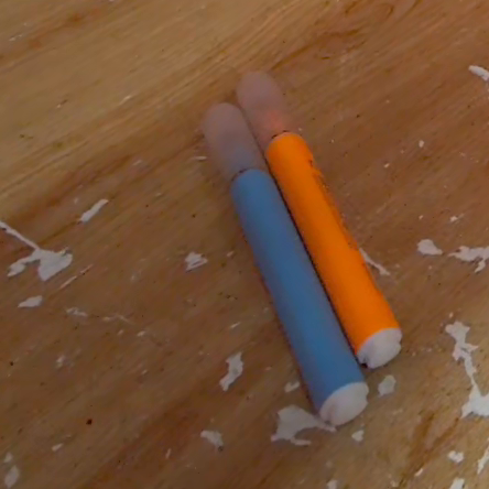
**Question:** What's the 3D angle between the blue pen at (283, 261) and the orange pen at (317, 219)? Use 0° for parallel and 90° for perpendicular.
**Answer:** 1°

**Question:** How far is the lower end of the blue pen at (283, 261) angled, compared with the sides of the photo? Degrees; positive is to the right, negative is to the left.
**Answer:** 23

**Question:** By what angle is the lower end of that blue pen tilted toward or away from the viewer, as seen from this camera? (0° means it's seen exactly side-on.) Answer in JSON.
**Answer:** {"direction": "toward", "degrees": 34}

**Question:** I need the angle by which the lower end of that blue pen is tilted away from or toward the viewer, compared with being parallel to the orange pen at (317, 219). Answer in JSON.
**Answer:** {"direction": "none", "degrees": 0}

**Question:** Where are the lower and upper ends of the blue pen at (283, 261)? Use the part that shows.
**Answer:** (350, 419) and (216, 105)

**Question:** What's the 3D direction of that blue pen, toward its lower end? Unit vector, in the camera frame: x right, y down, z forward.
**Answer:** x=0.32, y=0.76, z=-0.57

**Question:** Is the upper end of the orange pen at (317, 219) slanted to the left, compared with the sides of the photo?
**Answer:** yep

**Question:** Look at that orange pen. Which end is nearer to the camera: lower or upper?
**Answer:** lower

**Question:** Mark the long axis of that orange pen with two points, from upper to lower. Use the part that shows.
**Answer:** (247, 74) and (387, 361)

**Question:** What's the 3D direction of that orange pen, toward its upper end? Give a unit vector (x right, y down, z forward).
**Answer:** x=-0.33, y=-0.75, z=0.57

